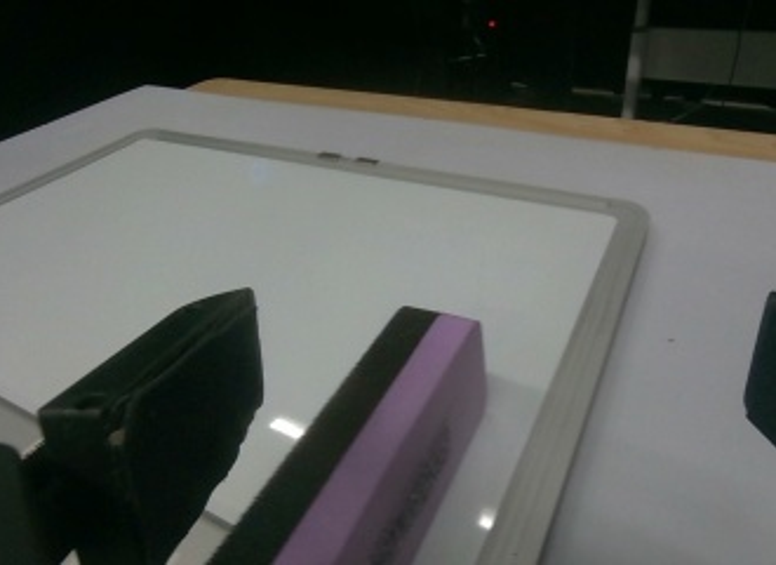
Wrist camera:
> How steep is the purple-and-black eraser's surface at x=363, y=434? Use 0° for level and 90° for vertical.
3 degrees.
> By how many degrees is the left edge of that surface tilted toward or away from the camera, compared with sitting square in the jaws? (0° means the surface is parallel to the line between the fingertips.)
1 degree away.
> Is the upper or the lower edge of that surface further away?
Upper.
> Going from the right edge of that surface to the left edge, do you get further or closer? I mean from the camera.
Further.
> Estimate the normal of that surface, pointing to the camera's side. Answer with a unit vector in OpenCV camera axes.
x=-0.09, y=-0.79, z=-0.60
